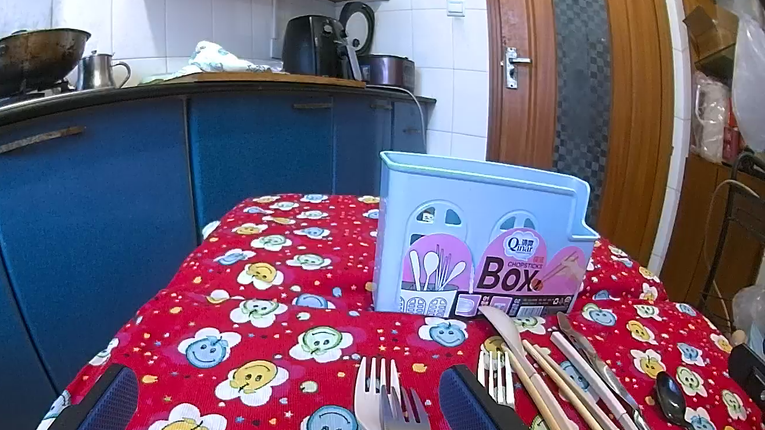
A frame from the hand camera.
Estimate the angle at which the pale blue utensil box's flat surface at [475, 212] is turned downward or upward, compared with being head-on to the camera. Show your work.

Normal (right, down, forward): x=0.05, y=0.28, z=-0.96
Result: 16 degrees down.

